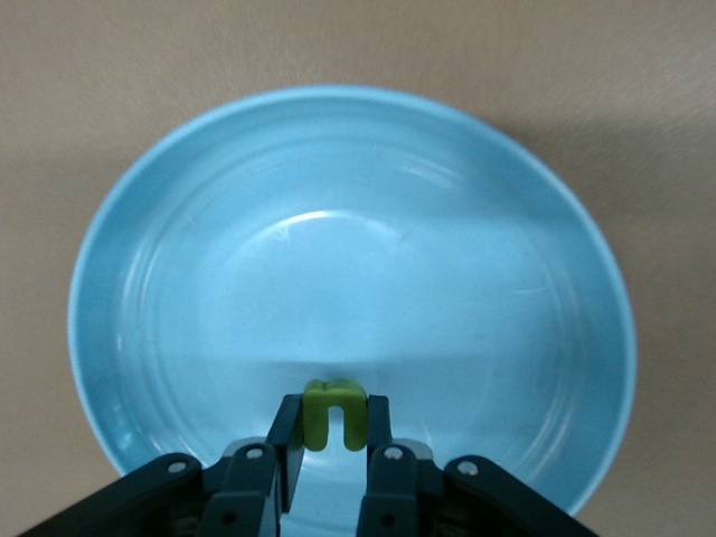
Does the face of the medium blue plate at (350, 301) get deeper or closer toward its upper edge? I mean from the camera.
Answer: closer
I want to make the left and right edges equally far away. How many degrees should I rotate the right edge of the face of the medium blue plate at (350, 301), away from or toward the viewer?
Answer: turn it away from the viewer by 8°
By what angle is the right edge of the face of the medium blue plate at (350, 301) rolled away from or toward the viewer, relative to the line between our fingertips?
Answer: toward by 6°
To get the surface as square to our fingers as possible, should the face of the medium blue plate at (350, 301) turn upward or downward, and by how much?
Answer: turn it up by 13°
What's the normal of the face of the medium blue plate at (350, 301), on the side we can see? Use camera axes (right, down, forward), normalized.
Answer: x=-0.11, y=0.29, z=-0.95
